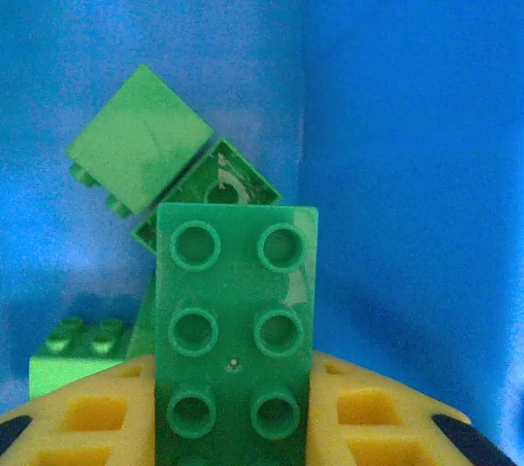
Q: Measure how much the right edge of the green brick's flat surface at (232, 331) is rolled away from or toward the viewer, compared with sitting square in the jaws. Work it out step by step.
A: Normal (right, down, forward): (0.10, 0.01, -1.00)
Line between the fingertips: (1.00, 0.00, 0.09)
Result: Away by 1 deg
